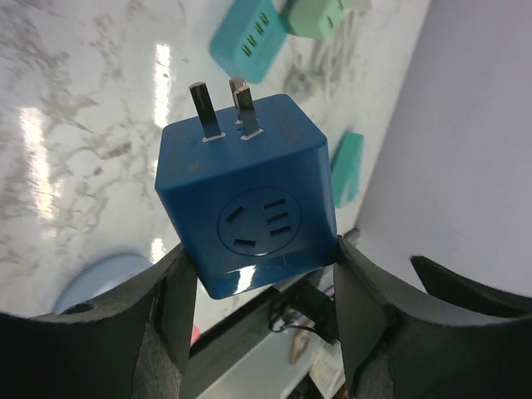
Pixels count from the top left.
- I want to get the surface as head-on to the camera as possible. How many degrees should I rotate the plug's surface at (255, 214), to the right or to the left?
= Turn it 12° left.
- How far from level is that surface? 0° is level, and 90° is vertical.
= 38°.
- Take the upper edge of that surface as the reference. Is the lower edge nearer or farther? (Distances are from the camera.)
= Farther.
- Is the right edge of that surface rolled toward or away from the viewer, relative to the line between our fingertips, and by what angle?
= 12° away.
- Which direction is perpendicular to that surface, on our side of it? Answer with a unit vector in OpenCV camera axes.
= [0.20, 0.53, -0.83]
